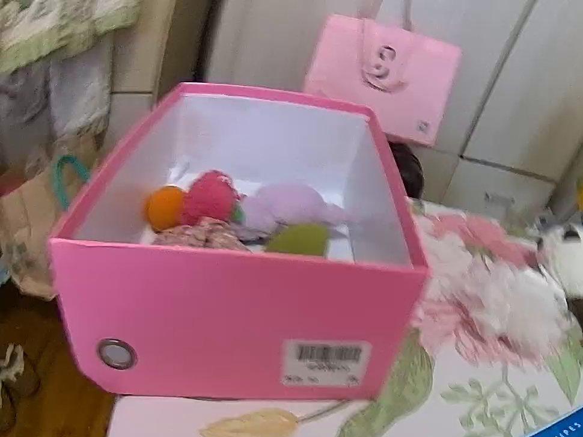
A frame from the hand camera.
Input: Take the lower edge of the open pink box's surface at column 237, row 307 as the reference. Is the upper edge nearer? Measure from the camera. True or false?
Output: True
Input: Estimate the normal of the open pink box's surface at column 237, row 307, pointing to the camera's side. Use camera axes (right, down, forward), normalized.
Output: x=-0.02, y=0.52, z=-0.86
